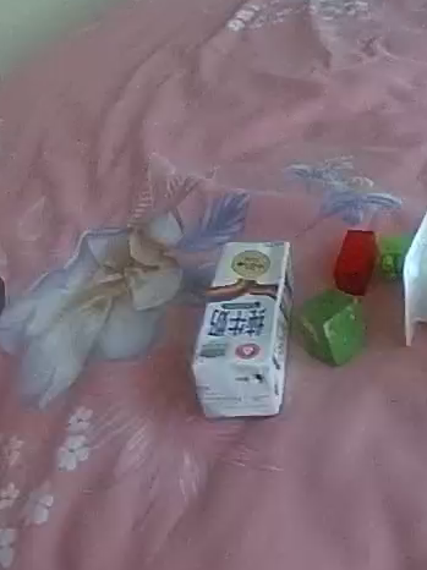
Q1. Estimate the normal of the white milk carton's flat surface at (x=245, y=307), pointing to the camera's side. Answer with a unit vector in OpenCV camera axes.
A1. [-0.15, -0.83, -0.53]

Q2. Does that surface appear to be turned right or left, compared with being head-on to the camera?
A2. Left.

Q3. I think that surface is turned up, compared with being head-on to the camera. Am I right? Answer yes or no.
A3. Yes.

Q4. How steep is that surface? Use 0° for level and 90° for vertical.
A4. 11°.

